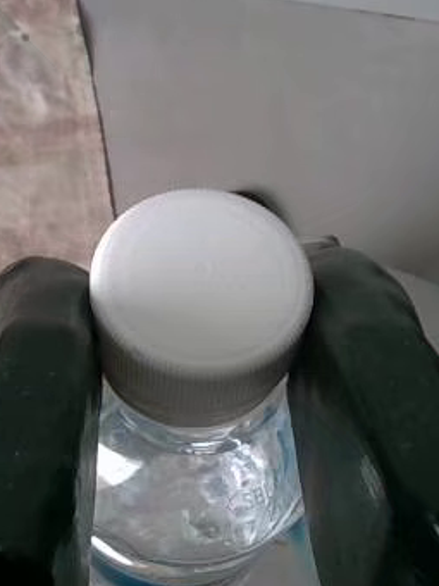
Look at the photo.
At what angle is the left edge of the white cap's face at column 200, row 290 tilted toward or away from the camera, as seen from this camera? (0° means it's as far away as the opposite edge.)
3° toward the camera
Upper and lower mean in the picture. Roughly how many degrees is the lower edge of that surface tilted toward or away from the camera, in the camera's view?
28° toward the camera
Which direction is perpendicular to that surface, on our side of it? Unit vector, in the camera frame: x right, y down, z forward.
(0.07, -0.47, -0.88)
